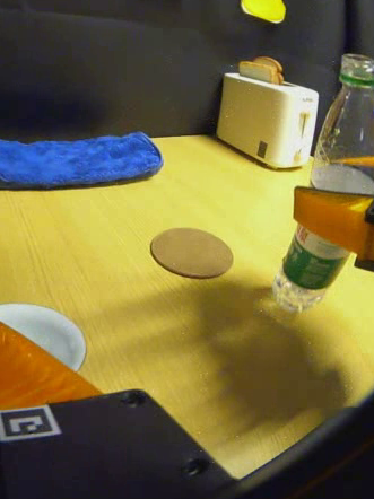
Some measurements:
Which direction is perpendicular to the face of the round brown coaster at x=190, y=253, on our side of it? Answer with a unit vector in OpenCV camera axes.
(0.28, -0.78, -0.56)
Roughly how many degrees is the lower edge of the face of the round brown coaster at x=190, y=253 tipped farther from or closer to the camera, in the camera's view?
54° closer.
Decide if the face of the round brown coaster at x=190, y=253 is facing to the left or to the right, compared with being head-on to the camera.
Right.
